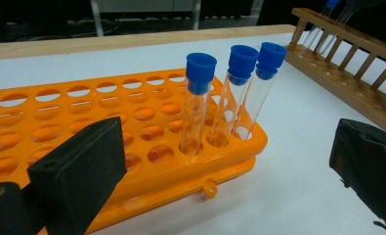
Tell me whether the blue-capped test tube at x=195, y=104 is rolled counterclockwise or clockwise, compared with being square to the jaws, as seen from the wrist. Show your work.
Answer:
Ends: lower x=188, y=155; upper x=202, y=53
Axis, upper to lower (right, down, forward): [-0.10, 0.74, 0.67]
Fingers: [0.06, -0.30, 0.95]
Result: clockwise
